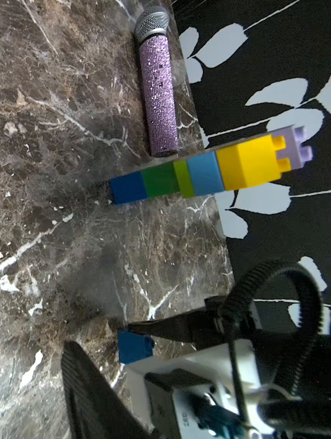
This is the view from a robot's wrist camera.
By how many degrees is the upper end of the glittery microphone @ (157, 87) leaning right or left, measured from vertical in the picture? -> left by 7°
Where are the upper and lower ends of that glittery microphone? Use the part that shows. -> (148, 7) and (165, 156)
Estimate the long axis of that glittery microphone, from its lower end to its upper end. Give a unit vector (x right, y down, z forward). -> [-0.09, -0.99, 0.06]
